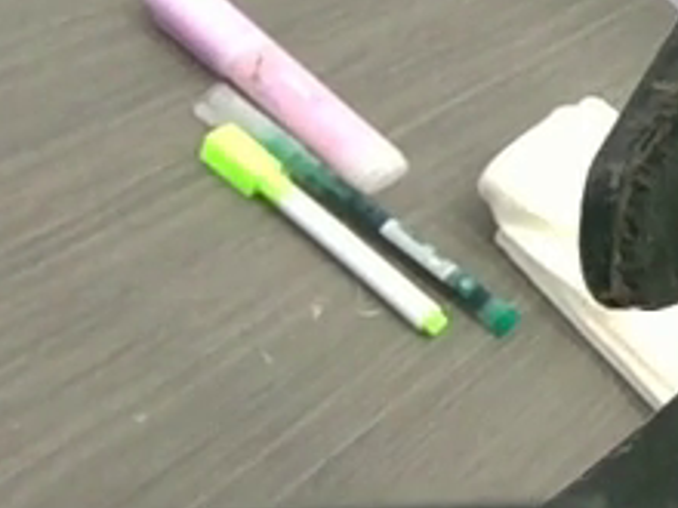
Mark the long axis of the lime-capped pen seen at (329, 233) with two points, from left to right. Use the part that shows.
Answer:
(209, 132) and (444, 329)
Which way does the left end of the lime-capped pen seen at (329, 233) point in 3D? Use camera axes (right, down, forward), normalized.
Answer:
x=-0.70, y=-0.63, z=0.33
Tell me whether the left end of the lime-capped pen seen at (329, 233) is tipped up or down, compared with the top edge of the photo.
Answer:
up
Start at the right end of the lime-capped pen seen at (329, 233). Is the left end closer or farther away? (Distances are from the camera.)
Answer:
farther away
